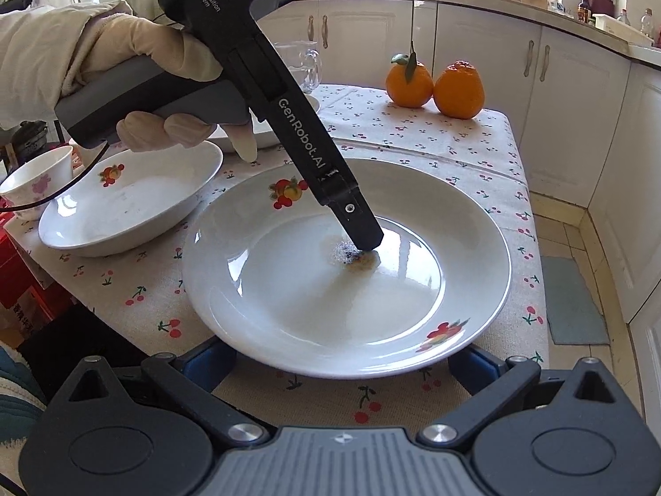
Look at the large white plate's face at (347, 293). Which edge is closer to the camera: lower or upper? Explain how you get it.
Normal (right, down, forward): [-0.02, -0.74, -0.67]
Result: lower
